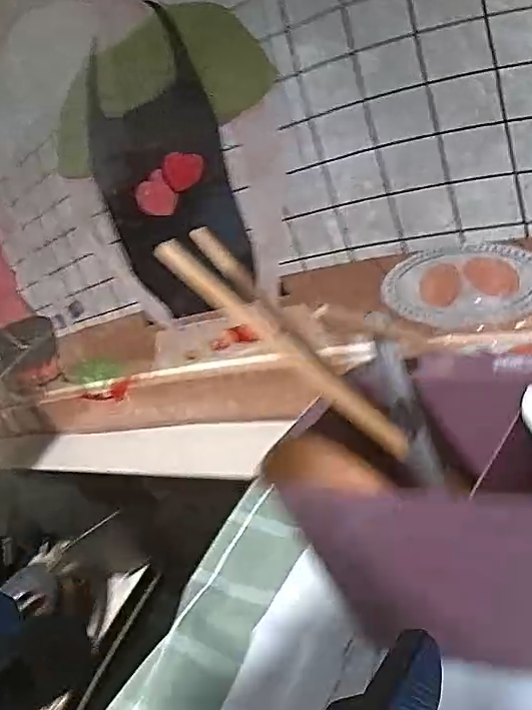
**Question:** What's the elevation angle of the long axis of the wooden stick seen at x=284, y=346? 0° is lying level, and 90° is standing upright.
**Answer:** 56°.

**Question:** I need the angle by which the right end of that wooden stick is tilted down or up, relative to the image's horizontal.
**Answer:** 40° down.

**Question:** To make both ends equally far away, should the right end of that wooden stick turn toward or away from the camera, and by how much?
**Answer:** Turn it 3° away from the camera.

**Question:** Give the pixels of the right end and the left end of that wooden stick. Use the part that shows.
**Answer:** x=411, y=448 and x=162, y=241

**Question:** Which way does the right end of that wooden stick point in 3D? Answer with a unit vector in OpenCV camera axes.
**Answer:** [0.78, 0.62, -0.06]

